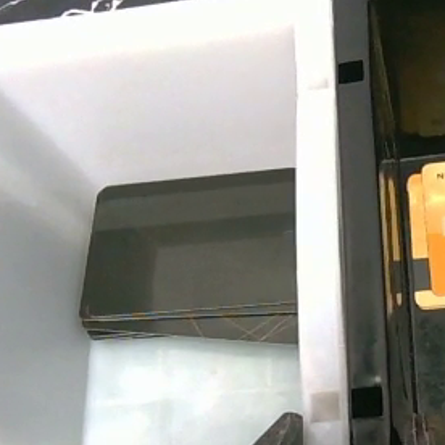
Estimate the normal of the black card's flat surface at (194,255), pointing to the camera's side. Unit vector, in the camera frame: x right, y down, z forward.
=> (-0.37, -0.46, -0.80)
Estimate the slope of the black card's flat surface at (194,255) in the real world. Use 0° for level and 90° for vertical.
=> 3°.
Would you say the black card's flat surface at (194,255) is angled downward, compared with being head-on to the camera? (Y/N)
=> N
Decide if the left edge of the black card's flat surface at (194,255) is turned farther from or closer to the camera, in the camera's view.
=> Farther.
